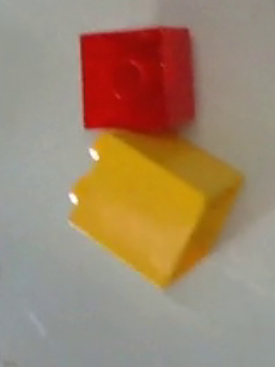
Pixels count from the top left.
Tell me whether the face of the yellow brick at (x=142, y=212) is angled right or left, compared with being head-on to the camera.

left

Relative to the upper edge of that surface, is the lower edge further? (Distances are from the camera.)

yes

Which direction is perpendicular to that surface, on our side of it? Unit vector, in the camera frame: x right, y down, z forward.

[-0.50, 0.17, -0.85]

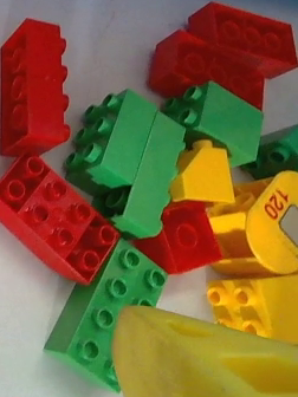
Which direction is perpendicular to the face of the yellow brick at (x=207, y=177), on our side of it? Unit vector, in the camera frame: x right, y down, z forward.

[0.64, -0.21, -0.74]

